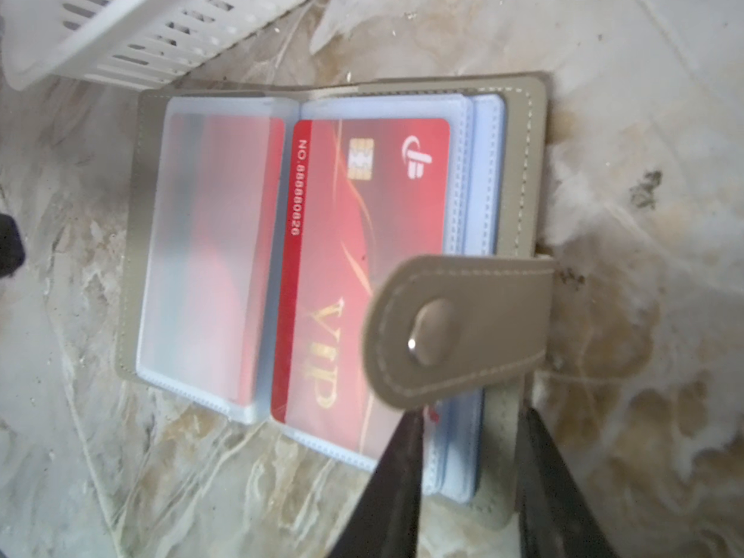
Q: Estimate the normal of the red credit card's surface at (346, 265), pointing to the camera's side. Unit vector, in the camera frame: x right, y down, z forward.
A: x=-0.60, y=0.10, z=-0.79
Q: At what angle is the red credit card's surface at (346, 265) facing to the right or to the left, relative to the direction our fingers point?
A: Left by 26 degrees
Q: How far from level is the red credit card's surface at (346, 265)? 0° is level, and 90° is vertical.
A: 2 degrees
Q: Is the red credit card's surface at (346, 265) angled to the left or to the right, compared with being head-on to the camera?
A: Left
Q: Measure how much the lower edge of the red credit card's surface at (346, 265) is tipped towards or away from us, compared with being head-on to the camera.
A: Away by 5 degrees
